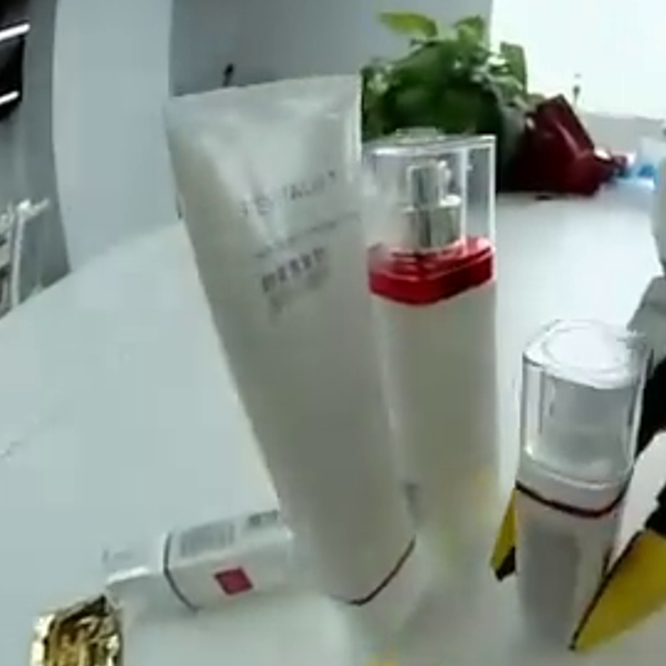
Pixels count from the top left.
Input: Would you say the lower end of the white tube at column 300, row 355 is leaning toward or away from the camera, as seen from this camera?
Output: Away
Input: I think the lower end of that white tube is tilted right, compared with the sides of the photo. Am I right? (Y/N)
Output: Y
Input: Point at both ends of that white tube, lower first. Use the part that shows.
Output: column 388, row 624 and column 268, row 76
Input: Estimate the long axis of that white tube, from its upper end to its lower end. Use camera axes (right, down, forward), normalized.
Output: (0.19, 0.91, 0.36)
